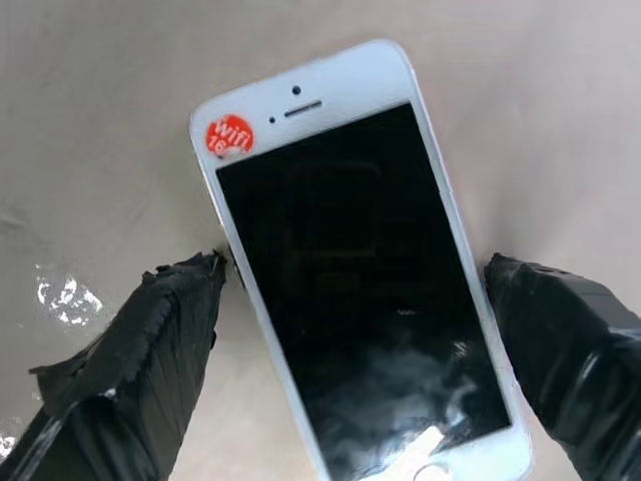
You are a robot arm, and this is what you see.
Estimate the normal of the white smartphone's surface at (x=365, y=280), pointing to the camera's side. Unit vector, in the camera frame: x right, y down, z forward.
(0.02, 0.02, -1.00)
